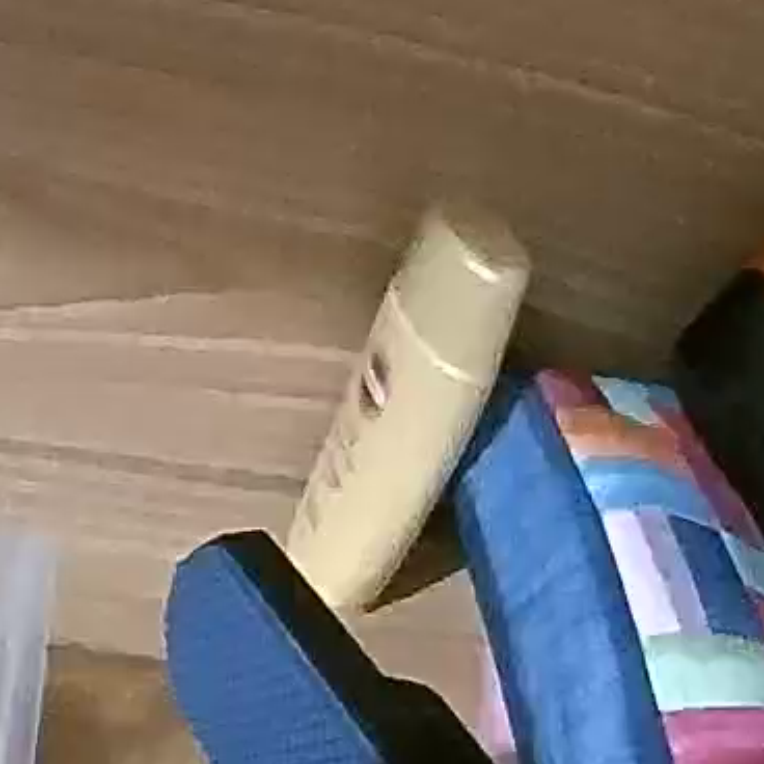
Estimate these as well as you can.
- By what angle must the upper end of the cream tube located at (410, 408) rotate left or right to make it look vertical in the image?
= Turn it left by 23 deg.
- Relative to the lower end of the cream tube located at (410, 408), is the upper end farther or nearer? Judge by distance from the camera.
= Nearer.
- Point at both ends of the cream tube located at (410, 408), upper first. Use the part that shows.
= (486, 212) and (320, 598)
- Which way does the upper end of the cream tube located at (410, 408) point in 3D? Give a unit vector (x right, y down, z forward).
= x=0.34, y=-0.80, z=-0.50
